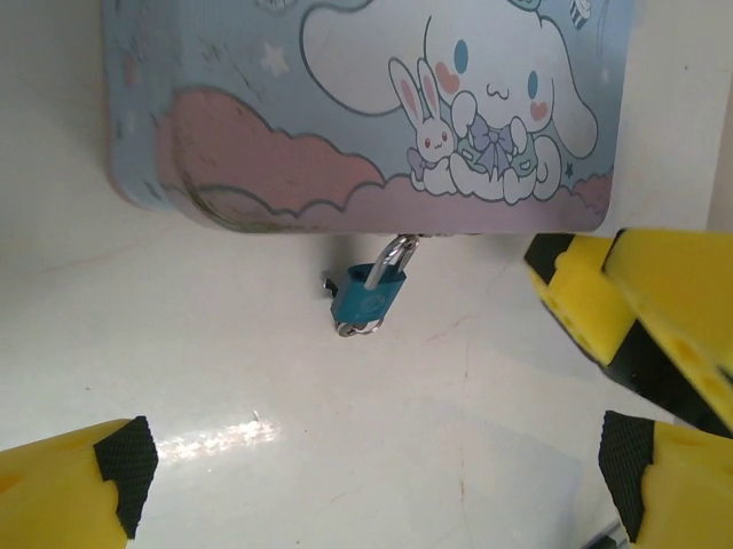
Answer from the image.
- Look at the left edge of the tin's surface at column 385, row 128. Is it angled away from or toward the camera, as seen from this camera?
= Toward.
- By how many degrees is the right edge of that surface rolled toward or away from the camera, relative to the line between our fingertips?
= 40 degrees away.
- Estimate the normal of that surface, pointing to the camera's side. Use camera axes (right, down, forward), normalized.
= x=0.62, y=0.11, z=-0.77
